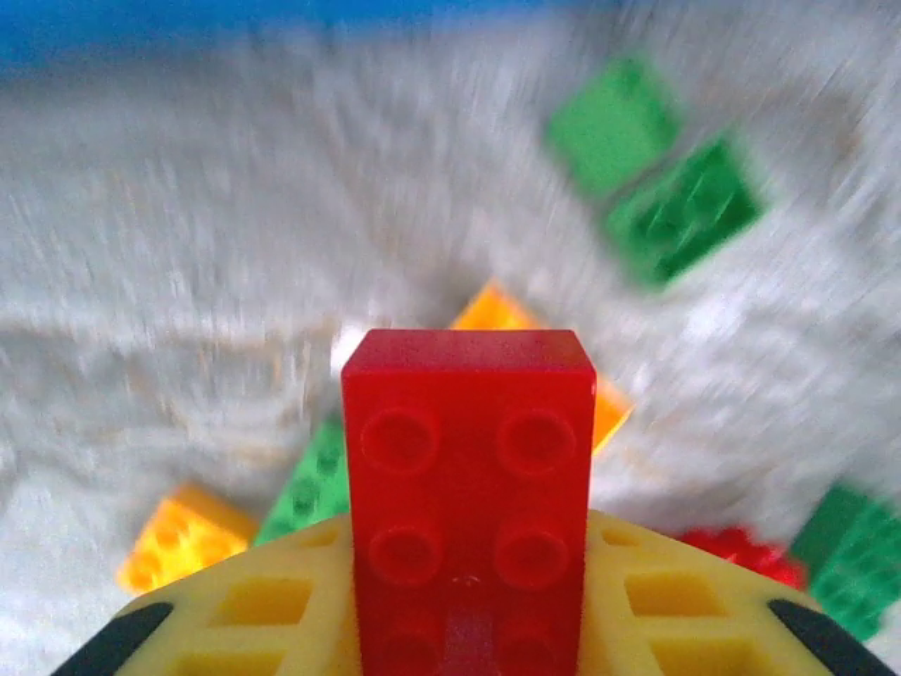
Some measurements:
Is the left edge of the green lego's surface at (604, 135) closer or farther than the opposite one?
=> farther
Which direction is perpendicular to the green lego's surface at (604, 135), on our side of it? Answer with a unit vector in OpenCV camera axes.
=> [-0.49, 0.49, -0.72]
